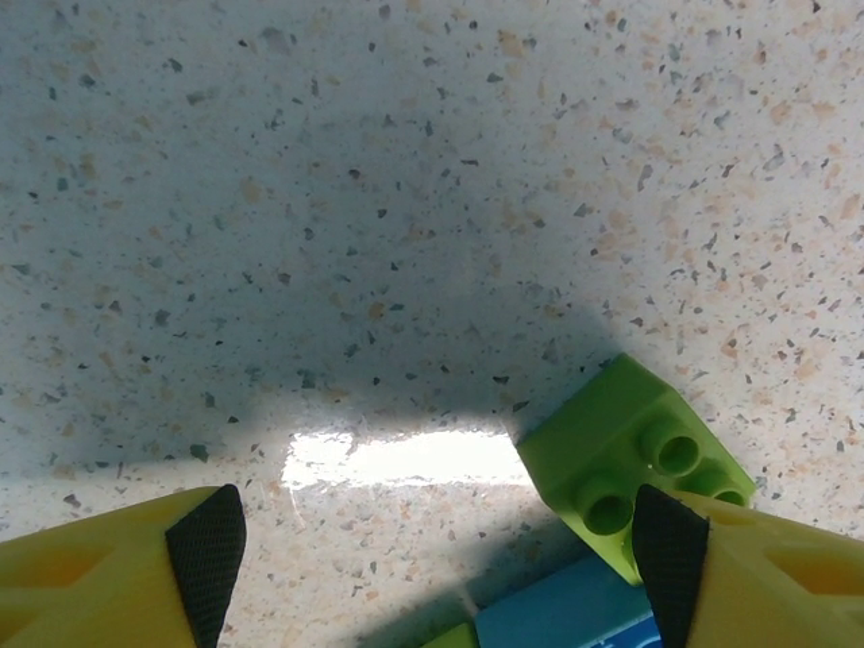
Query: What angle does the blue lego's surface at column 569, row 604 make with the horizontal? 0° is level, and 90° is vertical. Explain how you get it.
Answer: Normal (right, down, forward): (-0.44, -0.84, -0.32)
Up: (0.11, 0.27, -0.96)
Result: 88 deg
